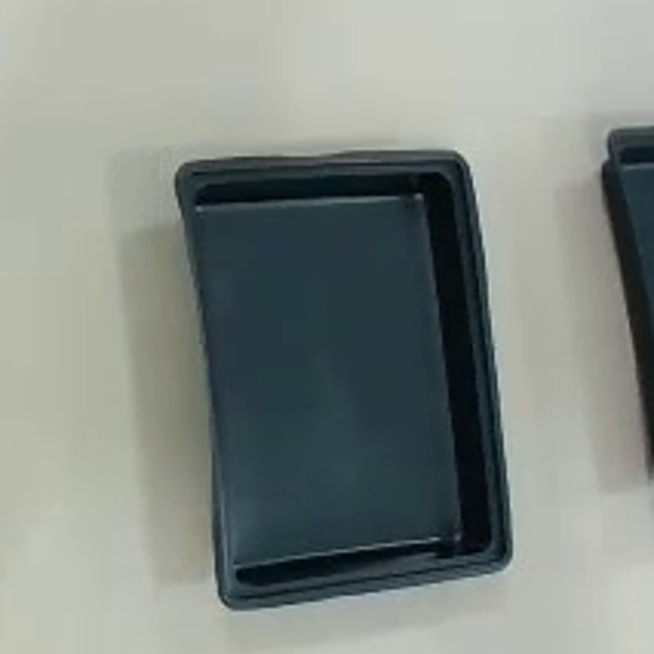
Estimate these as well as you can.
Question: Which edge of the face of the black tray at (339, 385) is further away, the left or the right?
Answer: Right.

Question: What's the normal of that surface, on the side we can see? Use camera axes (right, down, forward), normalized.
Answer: [0.35, -0.10, -0.93]

